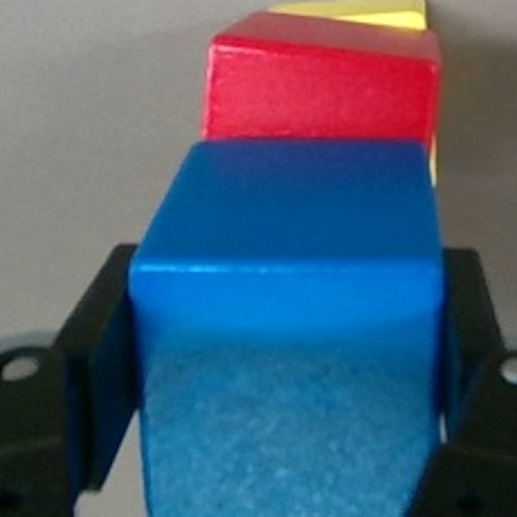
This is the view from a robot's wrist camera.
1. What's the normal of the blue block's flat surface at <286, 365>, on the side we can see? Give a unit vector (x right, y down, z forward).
[-0.14, 0.37, -0.92]
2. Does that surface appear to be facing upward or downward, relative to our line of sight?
Down.
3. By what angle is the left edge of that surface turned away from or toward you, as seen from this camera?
7° away.
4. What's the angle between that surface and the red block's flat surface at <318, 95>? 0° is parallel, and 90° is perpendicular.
0°.
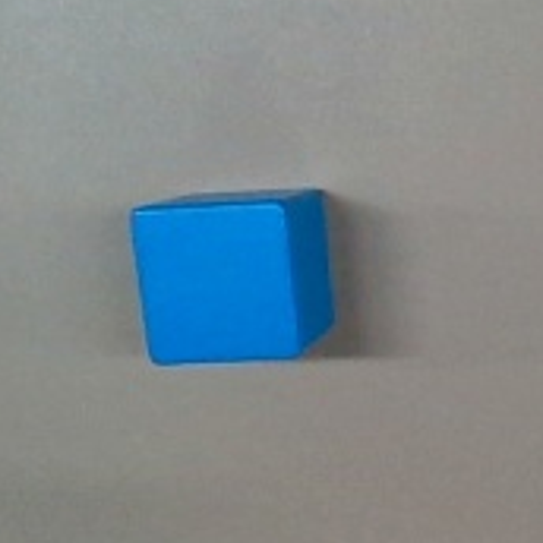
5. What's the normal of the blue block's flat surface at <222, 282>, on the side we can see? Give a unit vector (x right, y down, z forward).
[-0.23, 0.14, -0.96]
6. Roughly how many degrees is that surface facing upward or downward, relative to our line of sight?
9° down.
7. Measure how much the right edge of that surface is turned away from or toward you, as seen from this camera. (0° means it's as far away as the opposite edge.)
16° toward.
